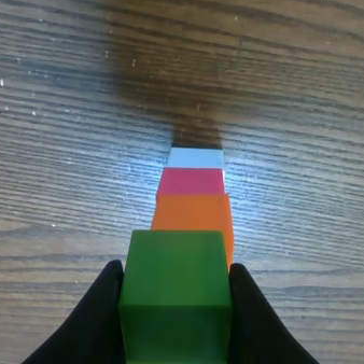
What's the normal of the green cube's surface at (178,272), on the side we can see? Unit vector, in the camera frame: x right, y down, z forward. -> x=-0.02, y=-0.77, z=-0.64
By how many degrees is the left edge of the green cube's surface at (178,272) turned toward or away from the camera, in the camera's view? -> 2° away
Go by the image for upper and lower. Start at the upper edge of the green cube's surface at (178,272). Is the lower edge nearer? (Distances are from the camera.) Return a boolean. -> true
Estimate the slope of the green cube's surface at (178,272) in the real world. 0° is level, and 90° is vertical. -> 75°
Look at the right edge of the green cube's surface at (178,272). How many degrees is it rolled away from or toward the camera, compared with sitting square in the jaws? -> 2° toward
